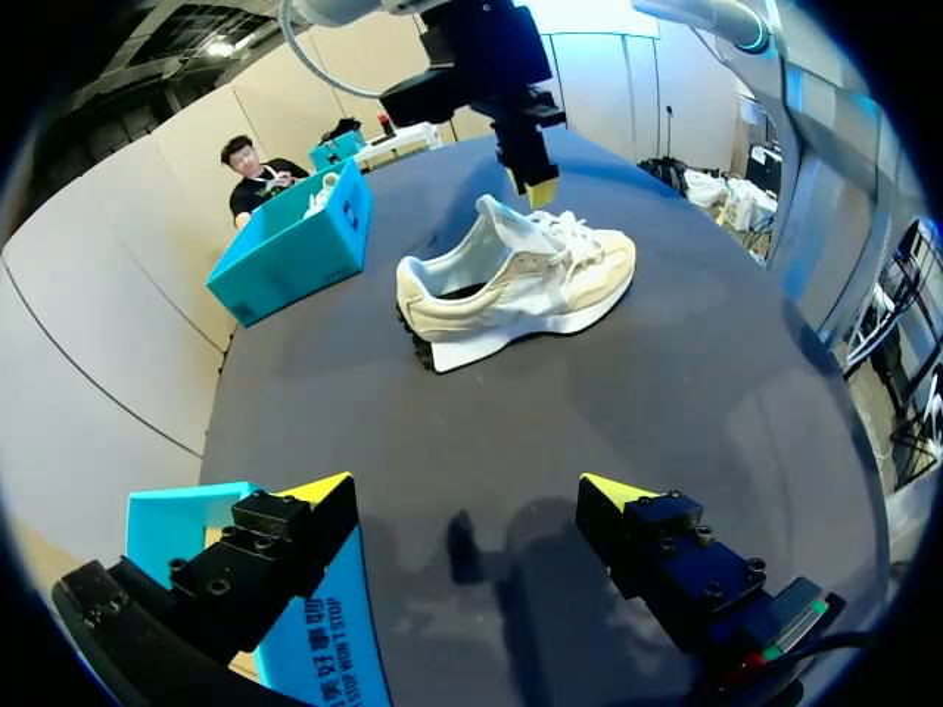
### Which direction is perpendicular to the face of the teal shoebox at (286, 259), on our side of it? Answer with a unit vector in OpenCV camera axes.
x=0.22, y=0.77, z=-0.60

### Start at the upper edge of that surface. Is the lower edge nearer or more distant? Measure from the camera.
More distant

